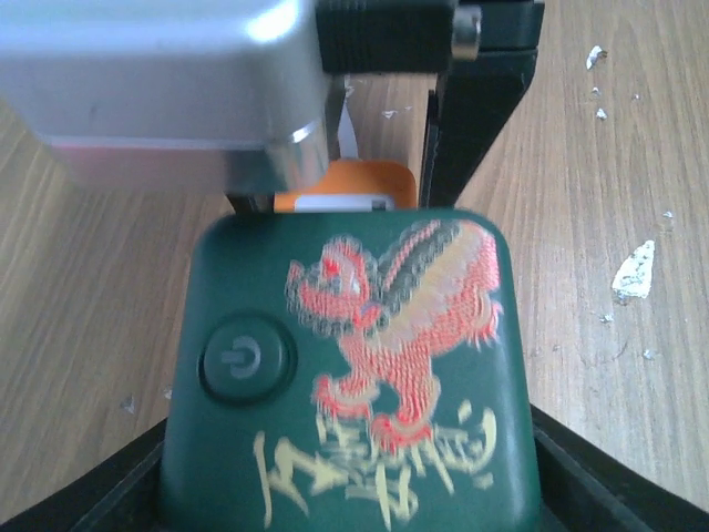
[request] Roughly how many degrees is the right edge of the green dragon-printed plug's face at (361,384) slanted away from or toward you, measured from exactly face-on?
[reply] 0 degrees
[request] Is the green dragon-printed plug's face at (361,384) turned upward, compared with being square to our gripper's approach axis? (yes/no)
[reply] Yes
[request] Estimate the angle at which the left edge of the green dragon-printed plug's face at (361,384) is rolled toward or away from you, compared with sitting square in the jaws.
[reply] 1 degree away from me
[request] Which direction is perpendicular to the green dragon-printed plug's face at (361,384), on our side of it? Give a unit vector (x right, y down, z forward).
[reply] (-0.02, -0.31, -0.95)
